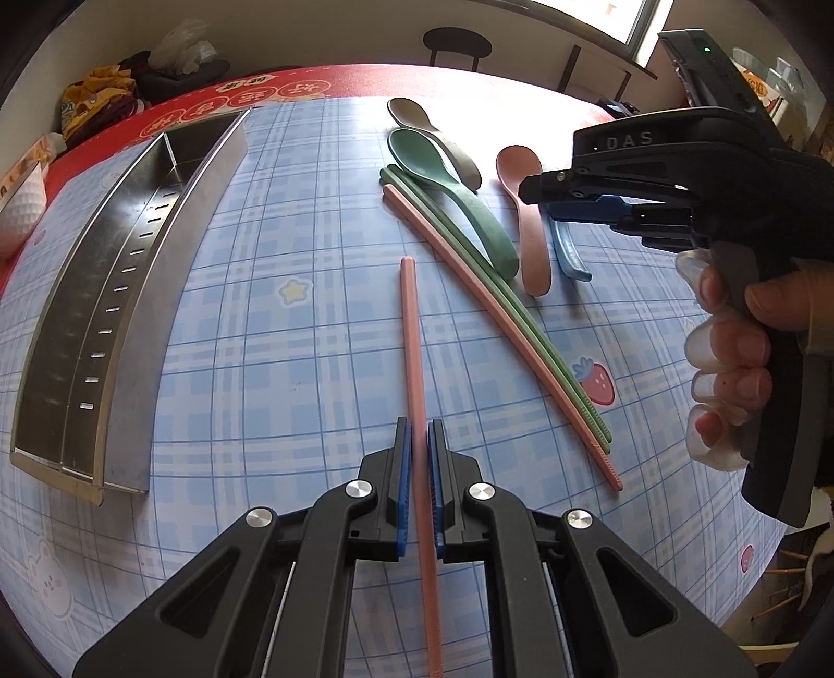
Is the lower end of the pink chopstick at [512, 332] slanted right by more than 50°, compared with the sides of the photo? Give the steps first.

Ends: lower [621, 491]; upper [384, 185]
Result: no

